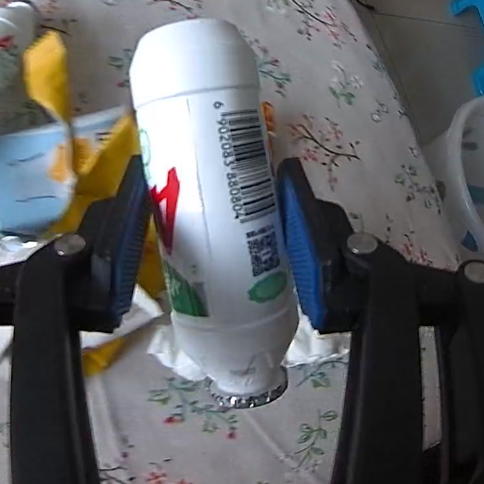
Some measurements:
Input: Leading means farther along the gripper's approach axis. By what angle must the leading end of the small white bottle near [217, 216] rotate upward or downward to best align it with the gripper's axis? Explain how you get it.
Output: Ends: upper [185, 20]; lower [252, 406]
Axis, lower to upper (right, down, forward): x=-0.17, y=-0.97, z=-0.19
Fingers: x=-0.07, y=-0.64, z=0.76
Result: Turn it downward by 60 degrees.
